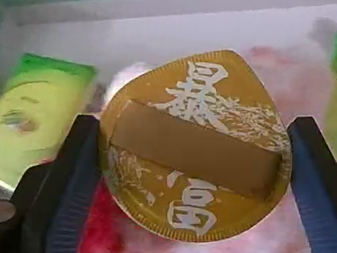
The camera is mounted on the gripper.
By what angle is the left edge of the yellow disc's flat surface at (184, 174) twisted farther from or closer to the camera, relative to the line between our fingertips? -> Farther from the camera by 5 degrees
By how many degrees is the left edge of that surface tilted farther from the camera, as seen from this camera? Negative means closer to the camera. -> 6
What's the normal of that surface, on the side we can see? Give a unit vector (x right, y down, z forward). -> x=-0.13, y=-0.01, z=-0.99
